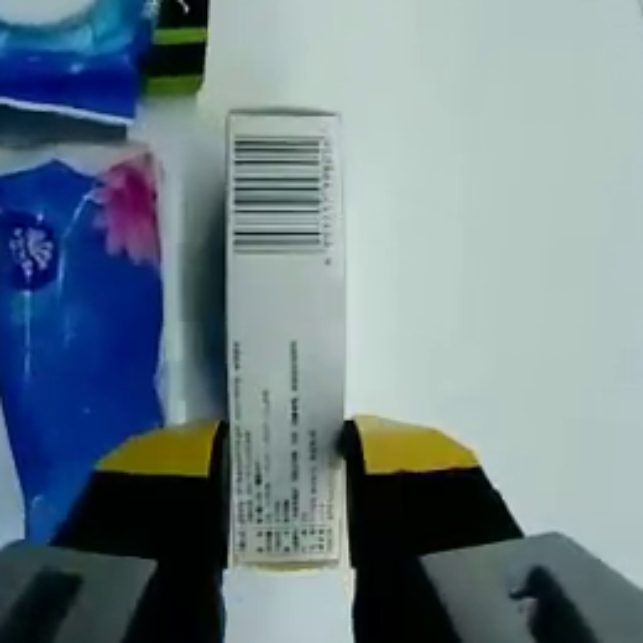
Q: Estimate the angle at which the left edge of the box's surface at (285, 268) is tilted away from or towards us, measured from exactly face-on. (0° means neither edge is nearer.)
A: towards by 3 degrees
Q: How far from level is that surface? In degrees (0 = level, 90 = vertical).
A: 4 degrees
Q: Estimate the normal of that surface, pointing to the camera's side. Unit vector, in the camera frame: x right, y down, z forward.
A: x=0.13, y=0.08, z=-0.99
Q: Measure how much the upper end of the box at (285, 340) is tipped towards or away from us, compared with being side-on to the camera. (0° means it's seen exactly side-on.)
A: towards by 6 degrees
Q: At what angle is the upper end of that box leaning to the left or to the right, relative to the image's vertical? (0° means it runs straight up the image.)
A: 0 degrees
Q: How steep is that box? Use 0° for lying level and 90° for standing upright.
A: 4 degrees
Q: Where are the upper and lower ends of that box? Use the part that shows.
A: (284, 111) and (287, 567)
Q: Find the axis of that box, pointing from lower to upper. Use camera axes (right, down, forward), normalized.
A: x=-0.01, y=-1.00, z=-0.05
